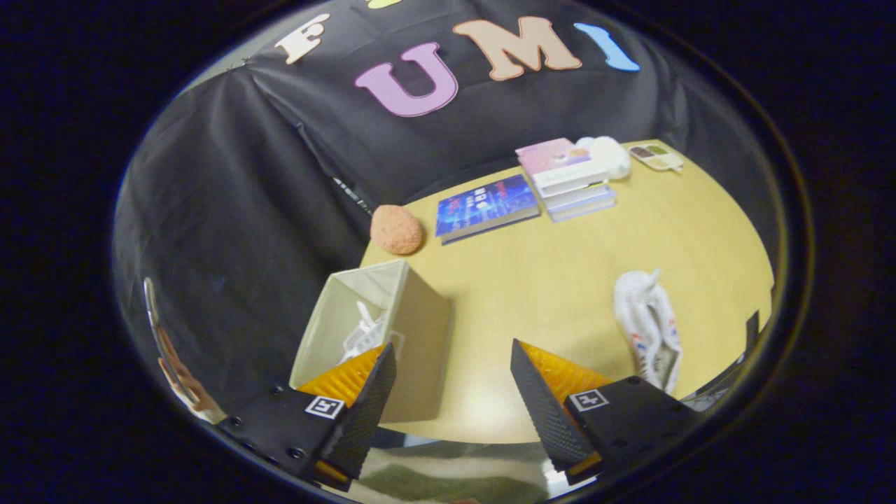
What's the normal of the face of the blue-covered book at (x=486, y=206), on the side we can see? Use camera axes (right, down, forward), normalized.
[-0.45, -0.60, -0.67]

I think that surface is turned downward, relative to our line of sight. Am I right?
no

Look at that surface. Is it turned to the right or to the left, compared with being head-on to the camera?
left

